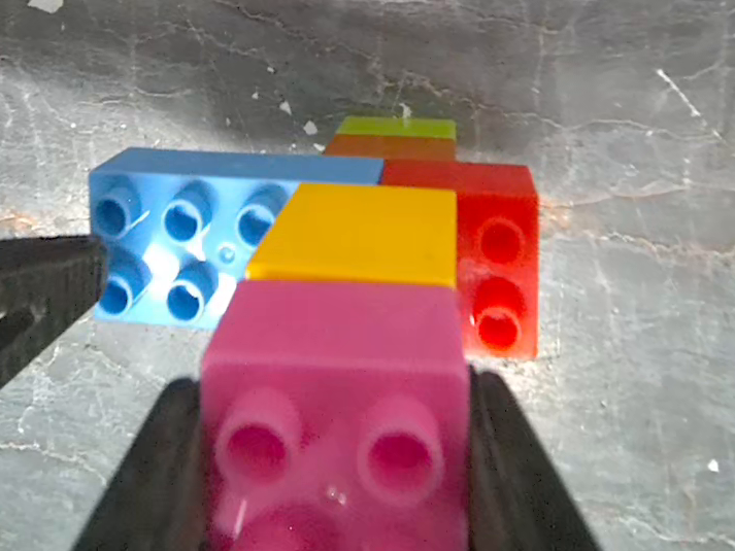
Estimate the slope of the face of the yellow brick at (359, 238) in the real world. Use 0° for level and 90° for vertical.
89 deg.

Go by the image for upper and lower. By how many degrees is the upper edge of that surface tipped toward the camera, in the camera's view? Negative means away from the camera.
-67

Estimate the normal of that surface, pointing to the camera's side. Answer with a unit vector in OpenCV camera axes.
x=0.04, y=-0.90, z=-0.43

